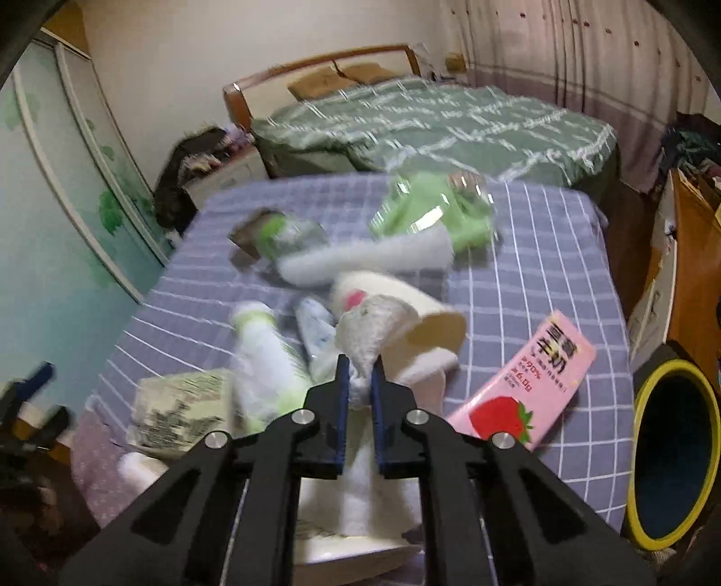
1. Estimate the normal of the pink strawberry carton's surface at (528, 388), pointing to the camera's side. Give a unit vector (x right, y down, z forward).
[-0.16, -0.65, -0.74]
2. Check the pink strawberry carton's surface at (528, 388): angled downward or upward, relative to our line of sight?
Upward.
